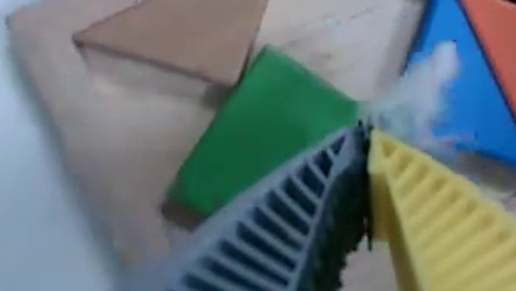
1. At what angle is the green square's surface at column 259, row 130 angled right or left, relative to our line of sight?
left by 5°
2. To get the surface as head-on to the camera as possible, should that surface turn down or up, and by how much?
0°
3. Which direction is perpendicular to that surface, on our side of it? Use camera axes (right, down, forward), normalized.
(-0.09, 0.01, -1.00)
